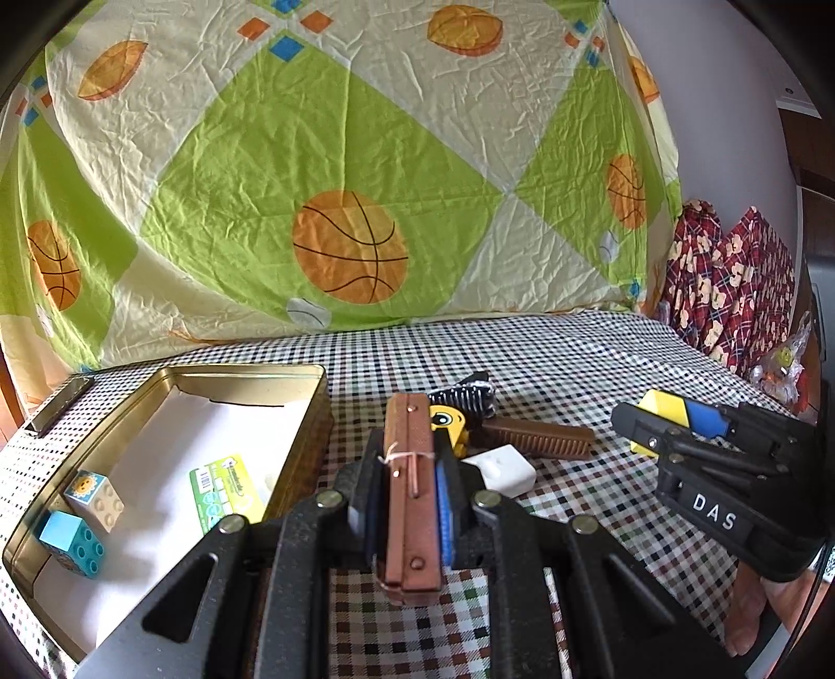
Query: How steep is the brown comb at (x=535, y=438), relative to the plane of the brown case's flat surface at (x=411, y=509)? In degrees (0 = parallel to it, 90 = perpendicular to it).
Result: 4°.
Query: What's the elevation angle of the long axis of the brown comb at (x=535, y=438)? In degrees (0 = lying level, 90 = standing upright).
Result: 1°.
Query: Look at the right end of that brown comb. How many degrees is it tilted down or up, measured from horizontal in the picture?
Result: Down by 10°.
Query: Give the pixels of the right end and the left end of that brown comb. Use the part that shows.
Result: (x=593, y=447) and (x=477, y=427)
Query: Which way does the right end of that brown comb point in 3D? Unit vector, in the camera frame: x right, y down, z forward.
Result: (0.95, 0.15, -0.27)
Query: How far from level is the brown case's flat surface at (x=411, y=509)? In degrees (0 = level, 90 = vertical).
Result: 12°.
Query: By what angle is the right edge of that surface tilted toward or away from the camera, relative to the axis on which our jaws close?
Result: Away from the camera by 1°.
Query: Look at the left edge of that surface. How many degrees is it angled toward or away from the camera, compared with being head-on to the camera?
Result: Toward the camera by 3°.
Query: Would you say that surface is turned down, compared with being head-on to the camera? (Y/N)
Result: N
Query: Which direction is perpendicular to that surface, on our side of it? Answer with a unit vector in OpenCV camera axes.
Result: (0.05, -0.83, -0.56)
